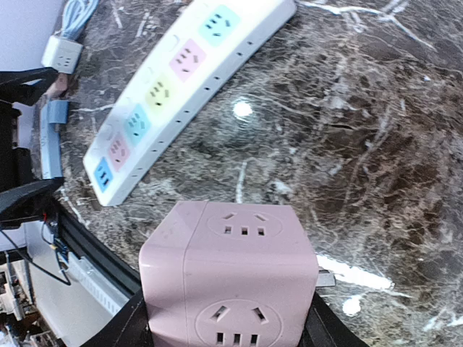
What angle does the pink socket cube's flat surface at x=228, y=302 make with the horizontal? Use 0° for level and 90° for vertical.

25°

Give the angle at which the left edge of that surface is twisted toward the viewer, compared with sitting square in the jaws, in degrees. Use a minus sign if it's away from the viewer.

-5

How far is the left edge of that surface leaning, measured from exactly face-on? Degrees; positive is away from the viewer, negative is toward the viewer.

6

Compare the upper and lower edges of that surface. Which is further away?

The lower edge

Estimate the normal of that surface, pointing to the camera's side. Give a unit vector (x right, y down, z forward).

(-0.07, 0.16, -0.99)

